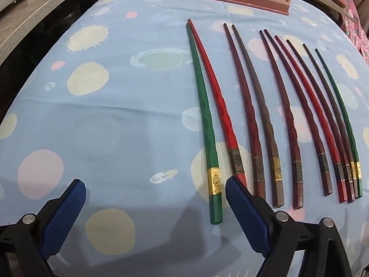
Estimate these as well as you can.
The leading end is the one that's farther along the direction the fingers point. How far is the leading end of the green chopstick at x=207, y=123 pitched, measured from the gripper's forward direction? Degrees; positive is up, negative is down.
44

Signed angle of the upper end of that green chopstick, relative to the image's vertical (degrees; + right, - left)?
-8

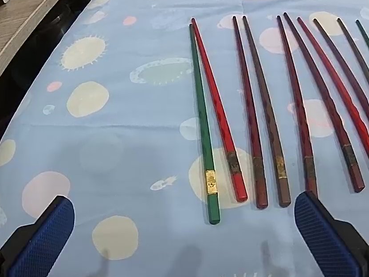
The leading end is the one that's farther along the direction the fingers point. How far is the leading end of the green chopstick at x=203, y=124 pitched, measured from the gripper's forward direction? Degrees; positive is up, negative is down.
34

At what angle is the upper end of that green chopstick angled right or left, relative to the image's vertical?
7 degrees left

